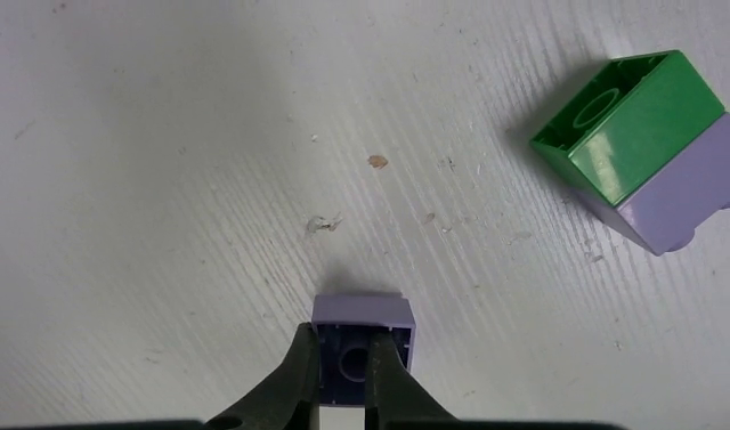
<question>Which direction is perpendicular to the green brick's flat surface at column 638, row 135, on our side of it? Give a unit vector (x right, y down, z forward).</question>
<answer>(-0.07, 0.24, -0.97)</answer>
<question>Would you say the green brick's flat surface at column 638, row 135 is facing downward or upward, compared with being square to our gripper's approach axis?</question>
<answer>Up</answer>
